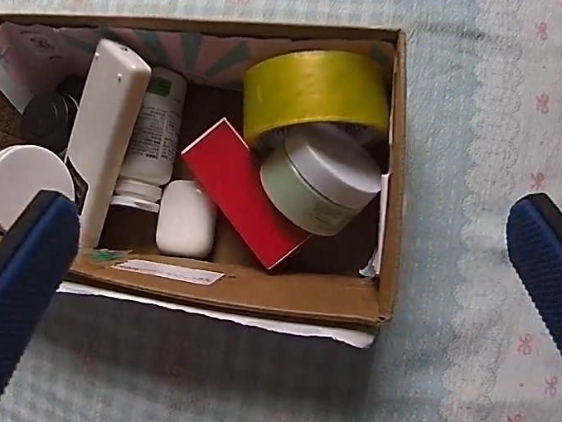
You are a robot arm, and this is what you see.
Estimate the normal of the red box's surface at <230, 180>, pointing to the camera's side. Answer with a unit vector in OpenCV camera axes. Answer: [-0.11, -0.11, -0.99]
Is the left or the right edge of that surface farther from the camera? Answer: the left edge
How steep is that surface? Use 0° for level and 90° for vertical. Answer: 2 degrees
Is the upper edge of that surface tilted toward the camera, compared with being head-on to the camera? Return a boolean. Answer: false
